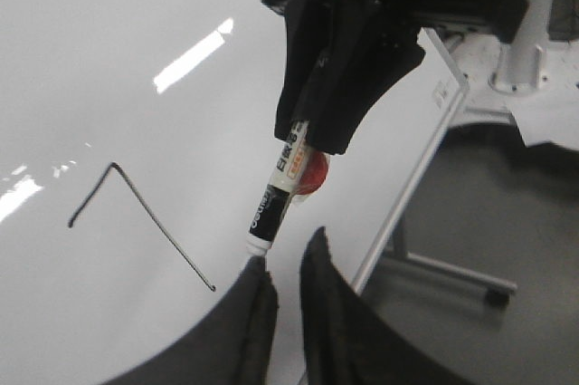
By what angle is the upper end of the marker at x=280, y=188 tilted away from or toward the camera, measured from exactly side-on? 3° toward
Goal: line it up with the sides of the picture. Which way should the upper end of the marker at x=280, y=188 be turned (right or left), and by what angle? turn it 23° left
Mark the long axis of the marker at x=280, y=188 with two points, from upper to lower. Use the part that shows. x=308, y=122 and x=252, y=255
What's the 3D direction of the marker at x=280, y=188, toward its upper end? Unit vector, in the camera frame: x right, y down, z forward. (0.39, -0.92, -0.05)
